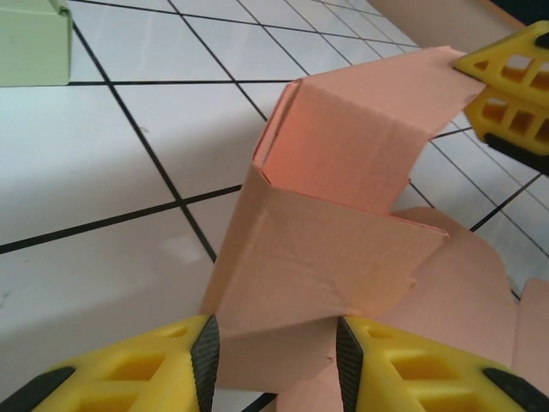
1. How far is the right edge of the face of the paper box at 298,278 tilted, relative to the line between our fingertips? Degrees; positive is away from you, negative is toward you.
1
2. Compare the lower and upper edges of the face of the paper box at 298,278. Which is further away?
the lower edge
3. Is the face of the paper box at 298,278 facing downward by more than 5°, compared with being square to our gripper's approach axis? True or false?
true
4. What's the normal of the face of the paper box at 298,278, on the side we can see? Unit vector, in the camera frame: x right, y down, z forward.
(0.02, 0.64, -0.77)
